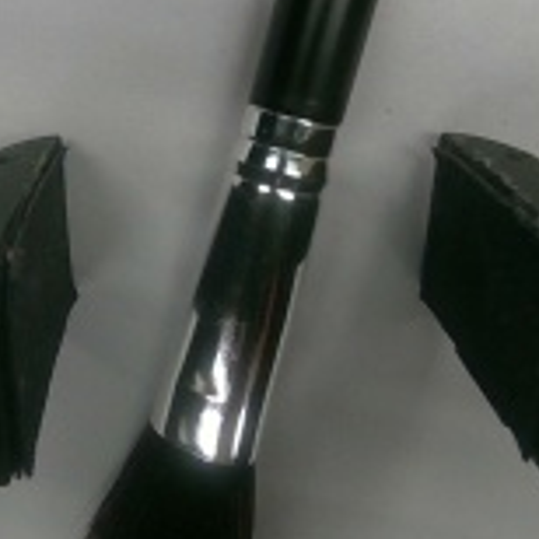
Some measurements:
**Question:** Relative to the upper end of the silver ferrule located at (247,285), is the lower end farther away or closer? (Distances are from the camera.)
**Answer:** farther away

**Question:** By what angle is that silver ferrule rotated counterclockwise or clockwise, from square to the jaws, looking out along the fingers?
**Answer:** CW by 14 degrees

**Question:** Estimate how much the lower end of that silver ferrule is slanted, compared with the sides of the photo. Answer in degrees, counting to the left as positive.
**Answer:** 15

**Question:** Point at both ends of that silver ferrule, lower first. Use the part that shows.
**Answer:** (200,459) and (292,116)

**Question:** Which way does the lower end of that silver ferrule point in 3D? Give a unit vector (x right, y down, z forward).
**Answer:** (-0.26, 0.94, 0.21)

